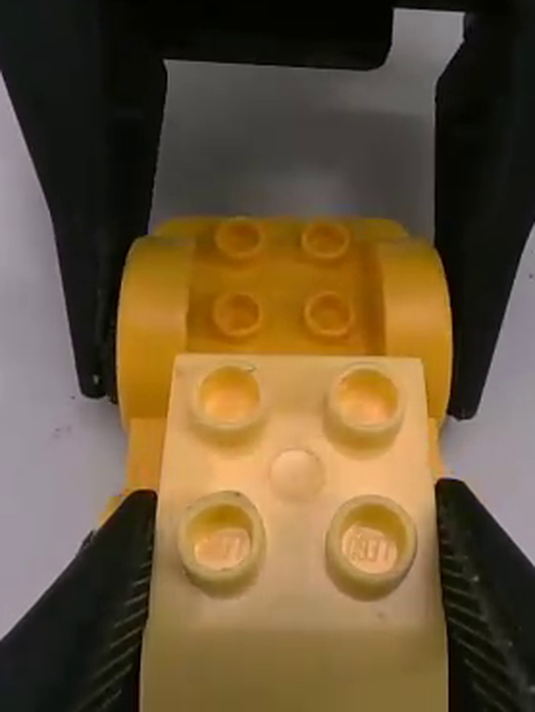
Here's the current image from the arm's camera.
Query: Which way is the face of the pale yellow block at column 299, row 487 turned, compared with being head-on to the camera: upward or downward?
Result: Up.
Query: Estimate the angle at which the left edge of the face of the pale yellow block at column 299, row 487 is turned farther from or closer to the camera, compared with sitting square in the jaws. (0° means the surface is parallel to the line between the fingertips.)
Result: Closer by 1°.
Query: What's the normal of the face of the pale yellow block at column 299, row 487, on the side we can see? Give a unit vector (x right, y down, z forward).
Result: (-0.01, -0.43, -0.90)
